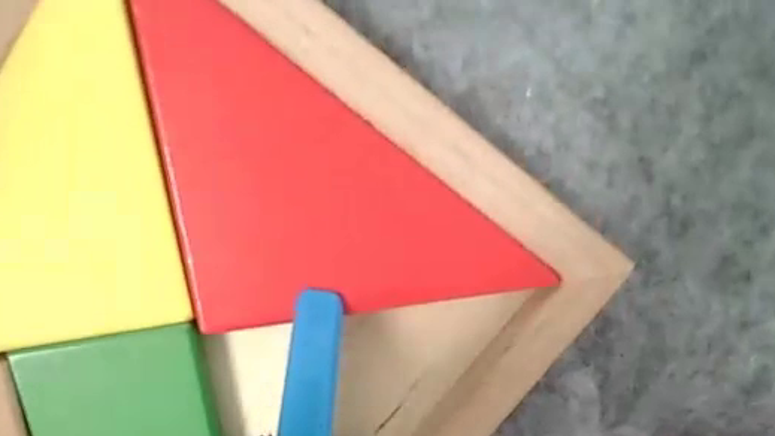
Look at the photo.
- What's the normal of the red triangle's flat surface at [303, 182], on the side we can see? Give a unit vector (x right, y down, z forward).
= [0.08, 0.08, -0.99]
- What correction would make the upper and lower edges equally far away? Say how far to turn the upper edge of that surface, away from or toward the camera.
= Turn it away from the camera by 2 deg
